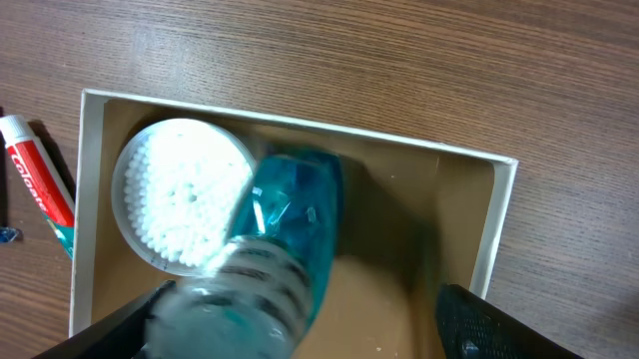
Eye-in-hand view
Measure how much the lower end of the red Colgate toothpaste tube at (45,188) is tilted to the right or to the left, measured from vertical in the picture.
24 deg right
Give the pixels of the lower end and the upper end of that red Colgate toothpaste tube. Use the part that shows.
(75,254) and (12,115)
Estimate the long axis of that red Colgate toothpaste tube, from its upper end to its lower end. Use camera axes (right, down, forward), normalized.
[0.34, 0.93, 0.10]
